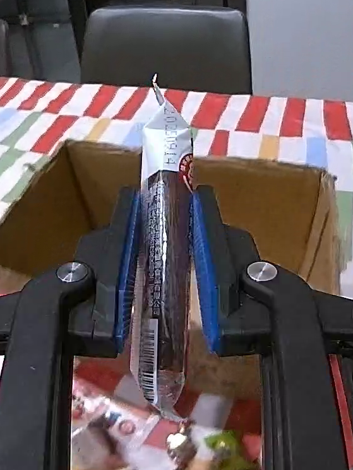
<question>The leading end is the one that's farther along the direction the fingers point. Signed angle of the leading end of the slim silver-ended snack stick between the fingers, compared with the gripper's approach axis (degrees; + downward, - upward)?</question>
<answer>-47</answer>
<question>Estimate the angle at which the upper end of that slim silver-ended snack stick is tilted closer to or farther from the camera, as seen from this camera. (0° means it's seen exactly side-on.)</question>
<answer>7° farther from the camera.</answer>
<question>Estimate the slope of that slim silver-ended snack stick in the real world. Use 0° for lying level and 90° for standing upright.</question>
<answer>31°.</answer>
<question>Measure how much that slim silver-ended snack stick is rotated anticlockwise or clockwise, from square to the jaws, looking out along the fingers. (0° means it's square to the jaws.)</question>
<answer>3° clockwise.</answer>
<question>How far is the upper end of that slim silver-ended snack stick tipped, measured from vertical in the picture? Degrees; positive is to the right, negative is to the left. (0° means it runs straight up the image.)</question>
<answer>2</answer>
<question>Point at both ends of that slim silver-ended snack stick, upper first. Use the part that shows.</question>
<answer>(x=170, y=76) and (x=158, y=413)</answer>
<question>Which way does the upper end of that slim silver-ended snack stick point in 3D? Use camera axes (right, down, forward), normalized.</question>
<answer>(0.03, -0.99, 0.13)</answer>
